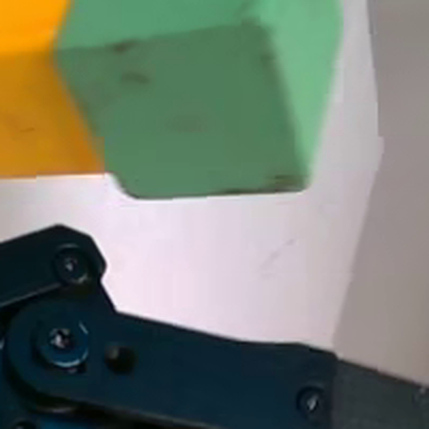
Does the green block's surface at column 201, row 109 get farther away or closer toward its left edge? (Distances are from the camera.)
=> farther away
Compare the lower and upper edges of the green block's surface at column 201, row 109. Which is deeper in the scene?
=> lower
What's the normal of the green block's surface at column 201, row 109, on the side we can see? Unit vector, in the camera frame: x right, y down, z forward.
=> x=-0.24, y=0.77, z=-0.60
